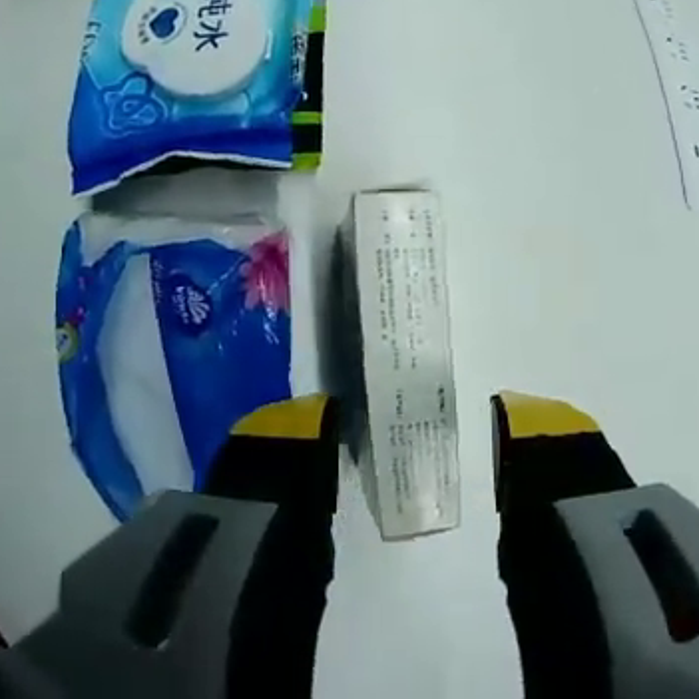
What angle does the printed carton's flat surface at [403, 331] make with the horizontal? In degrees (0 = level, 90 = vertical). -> 3°
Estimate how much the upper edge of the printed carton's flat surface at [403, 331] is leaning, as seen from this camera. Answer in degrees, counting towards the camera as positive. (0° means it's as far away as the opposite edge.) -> 4
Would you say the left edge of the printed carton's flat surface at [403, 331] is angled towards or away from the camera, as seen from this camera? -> towards
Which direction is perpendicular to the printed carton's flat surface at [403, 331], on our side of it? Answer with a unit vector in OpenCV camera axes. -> (0.09, 0.11, -0.99)
